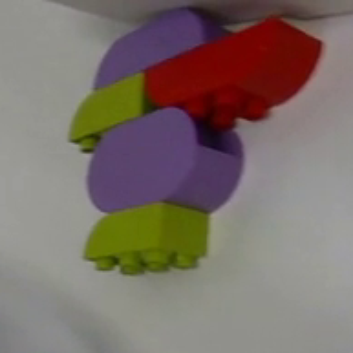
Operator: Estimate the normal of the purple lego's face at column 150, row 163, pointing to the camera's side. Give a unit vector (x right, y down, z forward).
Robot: x=-0.65, y=-0.21, z=-0.73
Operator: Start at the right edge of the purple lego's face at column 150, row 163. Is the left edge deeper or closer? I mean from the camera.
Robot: Deeper
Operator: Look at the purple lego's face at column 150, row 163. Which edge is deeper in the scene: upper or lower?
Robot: The upper edge
